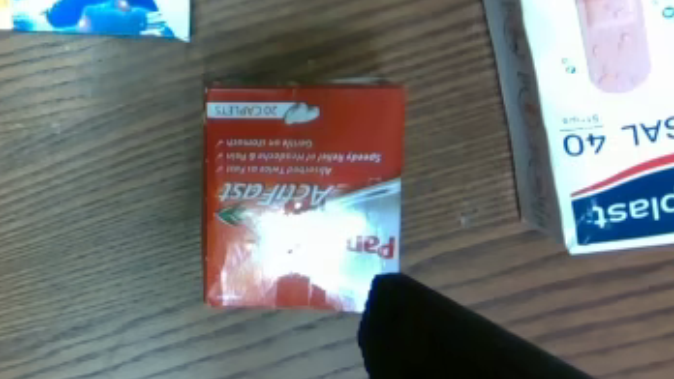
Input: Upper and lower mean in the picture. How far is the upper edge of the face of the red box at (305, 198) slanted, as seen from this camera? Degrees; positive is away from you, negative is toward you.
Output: -17
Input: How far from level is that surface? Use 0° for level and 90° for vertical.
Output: 2°
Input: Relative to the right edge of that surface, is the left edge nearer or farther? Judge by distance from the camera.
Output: Nearer
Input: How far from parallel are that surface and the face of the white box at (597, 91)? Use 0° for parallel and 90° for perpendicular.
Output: 5°
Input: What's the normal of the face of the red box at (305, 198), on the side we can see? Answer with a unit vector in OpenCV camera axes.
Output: x=0.23, y=0.28, z=-0.93
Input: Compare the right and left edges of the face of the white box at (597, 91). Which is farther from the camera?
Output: The right edge
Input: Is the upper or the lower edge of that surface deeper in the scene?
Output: The lower edge
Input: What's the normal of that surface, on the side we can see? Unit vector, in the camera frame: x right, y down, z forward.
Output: x=0.15, y=0.29, z=-0.95
